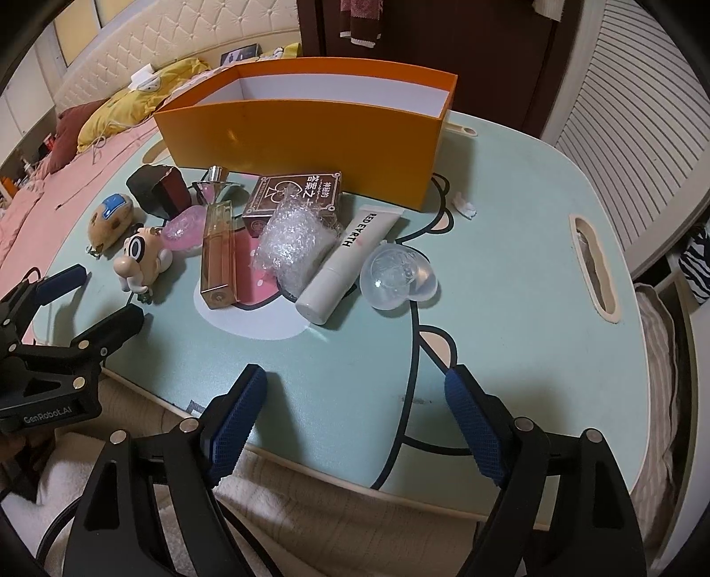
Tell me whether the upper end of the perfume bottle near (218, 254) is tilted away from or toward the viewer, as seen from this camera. away from the viewer
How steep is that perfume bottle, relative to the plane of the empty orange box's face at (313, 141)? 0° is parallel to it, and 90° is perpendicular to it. 53°
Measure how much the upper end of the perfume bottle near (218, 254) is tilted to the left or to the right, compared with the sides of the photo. 2° to the left
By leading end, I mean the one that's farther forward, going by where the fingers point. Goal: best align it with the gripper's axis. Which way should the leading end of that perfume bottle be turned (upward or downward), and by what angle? turn it 51° downward
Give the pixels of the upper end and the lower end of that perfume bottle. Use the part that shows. (218, 201) and (221, 308)
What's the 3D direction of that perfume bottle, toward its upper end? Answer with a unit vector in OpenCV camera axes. [-0.29, -0.86, 0.42]
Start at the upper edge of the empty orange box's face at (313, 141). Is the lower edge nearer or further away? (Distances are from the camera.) further away
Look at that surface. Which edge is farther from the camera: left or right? the left edge
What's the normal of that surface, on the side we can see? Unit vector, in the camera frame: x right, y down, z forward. [-0.33, 0.82, -0.47]
